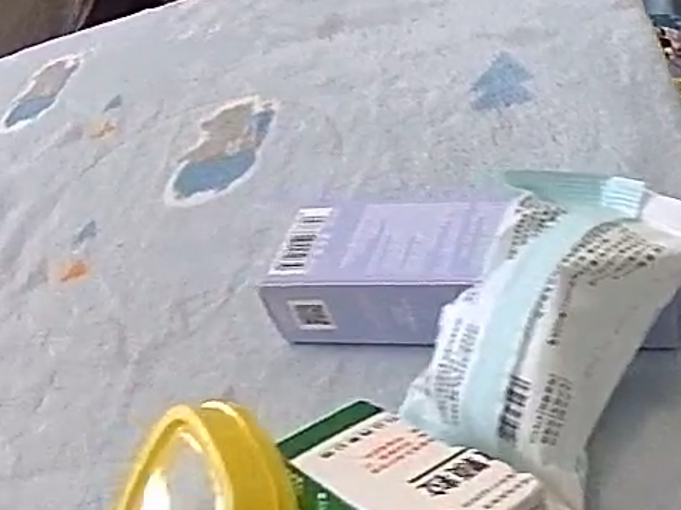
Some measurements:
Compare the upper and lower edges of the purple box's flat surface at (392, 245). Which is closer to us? The lower edge
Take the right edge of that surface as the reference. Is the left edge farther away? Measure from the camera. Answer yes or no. Yes
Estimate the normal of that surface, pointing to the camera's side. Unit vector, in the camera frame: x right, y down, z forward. [-0.30, -0.72, -0.62]
